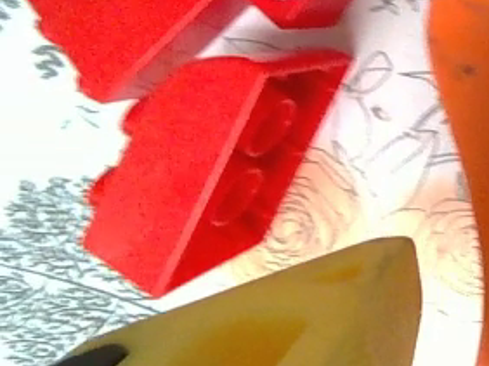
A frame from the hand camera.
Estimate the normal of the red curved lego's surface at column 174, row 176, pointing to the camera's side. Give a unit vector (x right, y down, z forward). x=-0.58, y=0.21, z=-0.79
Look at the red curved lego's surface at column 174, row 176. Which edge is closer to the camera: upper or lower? upper
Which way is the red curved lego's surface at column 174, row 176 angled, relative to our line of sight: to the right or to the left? left
